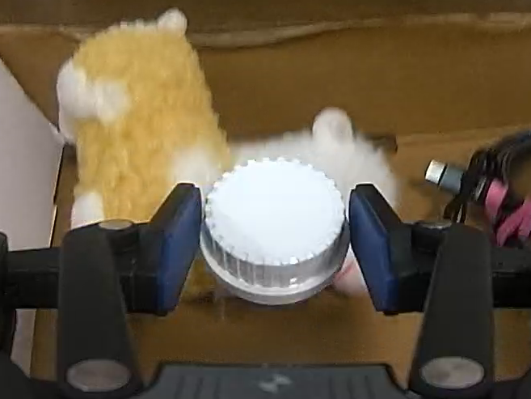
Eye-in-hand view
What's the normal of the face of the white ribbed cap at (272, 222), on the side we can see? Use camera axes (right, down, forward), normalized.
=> x=-0.04, y=-0.65, z=-0.76
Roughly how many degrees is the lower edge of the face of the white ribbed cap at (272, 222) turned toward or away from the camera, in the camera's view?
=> toward by 38°
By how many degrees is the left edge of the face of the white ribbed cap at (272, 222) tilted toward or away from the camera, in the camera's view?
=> away by 3°
